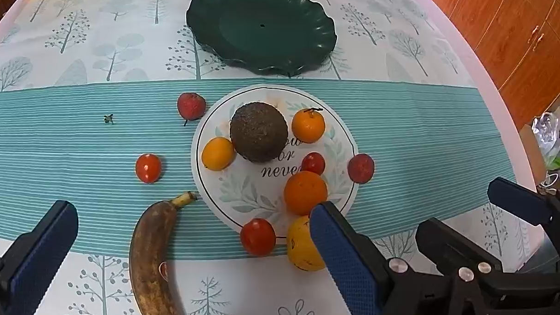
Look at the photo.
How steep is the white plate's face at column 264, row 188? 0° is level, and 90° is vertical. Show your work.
Normal (right, down, forward): (0.23, -0.45, -0.86)
Up: (0.22, -0.45, -0.87)
Result: 0°
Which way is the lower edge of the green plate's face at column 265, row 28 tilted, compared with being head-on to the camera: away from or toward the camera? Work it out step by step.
Normal (right, down, forward): (0.22, -0.43, -0.88)
Result: toward the camera
